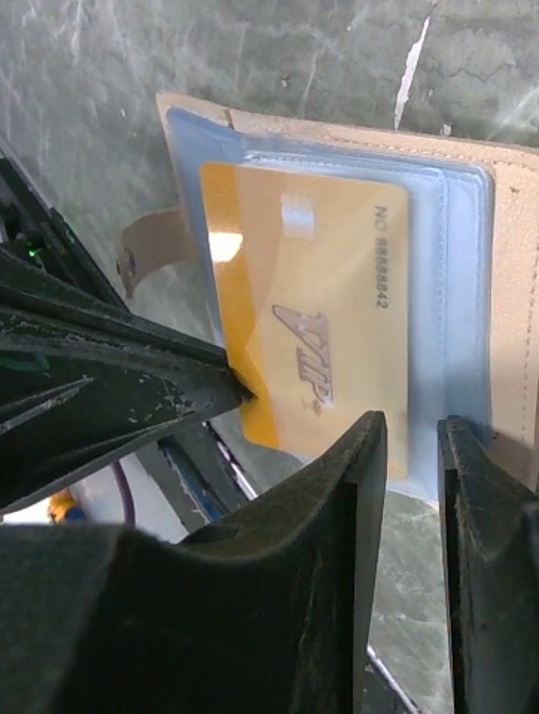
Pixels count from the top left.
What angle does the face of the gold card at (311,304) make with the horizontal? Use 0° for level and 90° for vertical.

24 degrees

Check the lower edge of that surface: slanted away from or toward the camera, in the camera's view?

away

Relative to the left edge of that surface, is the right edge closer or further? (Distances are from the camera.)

closer

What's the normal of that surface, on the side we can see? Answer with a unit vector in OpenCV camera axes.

[-0.55, 0.49, -0.68]

